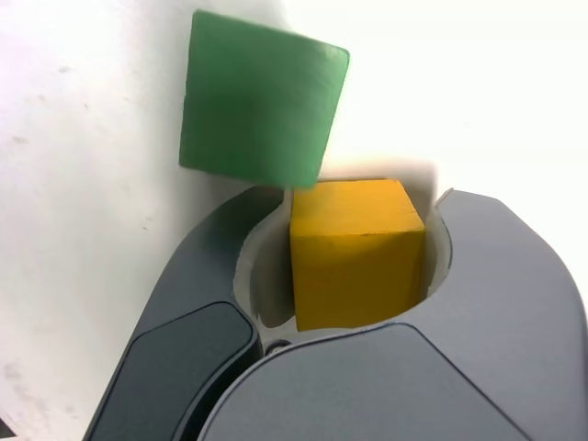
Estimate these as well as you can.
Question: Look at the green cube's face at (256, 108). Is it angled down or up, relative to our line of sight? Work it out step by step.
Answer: Normal (right, down, forward): x=0.07, y=0.45, z=-0.89
Result: Down.

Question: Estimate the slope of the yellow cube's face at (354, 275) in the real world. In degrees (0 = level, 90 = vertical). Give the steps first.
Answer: Normal (right, down, forward): x=-0.04, y=0.41, z=-0.91
Up: x=0.07, y=0.48, z=-0.88
Result: 8 deg.

